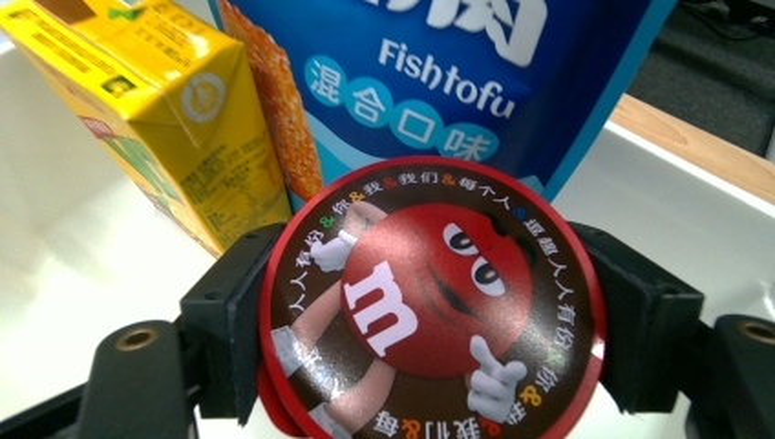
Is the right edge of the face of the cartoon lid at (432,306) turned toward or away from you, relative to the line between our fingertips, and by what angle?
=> 2 deg toward me
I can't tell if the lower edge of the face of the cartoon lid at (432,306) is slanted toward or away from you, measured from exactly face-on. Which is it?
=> toward me
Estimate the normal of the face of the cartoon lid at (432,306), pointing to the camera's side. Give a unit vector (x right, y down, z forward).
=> [-0.03, -0.42, -0.91]
